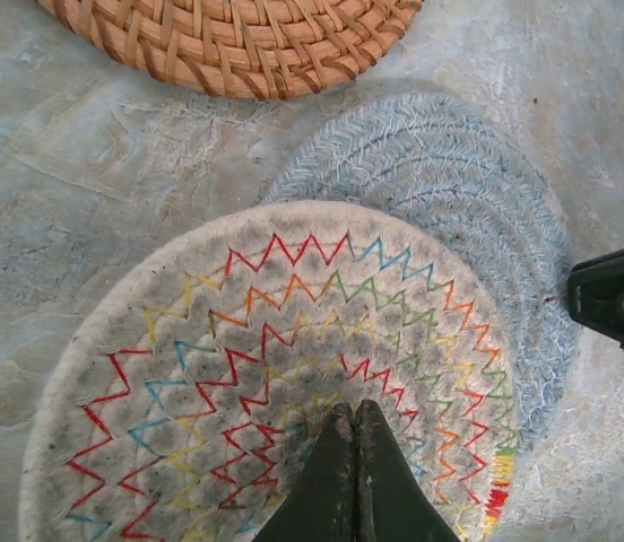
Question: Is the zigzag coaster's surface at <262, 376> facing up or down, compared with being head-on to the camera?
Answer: Down.

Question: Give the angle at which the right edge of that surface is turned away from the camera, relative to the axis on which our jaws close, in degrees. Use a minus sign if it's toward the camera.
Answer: 18

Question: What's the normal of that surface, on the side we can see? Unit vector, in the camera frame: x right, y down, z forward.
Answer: [0.21, 0.11, -0.97]

